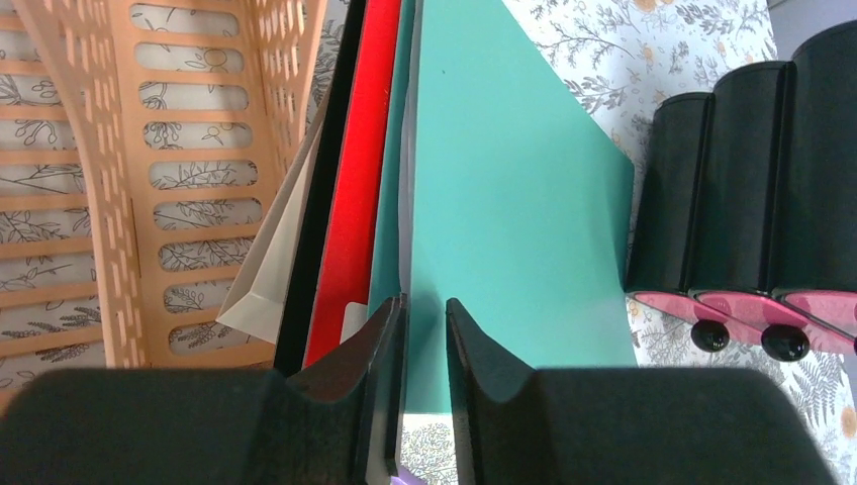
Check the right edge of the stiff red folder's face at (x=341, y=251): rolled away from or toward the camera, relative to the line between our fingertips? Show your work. Normal (right, down, forward): x=0.47, y=-0.13, z=-0.87
Line between the fingertips: x=1.00, y=0.00, z=0.00
Result: Away
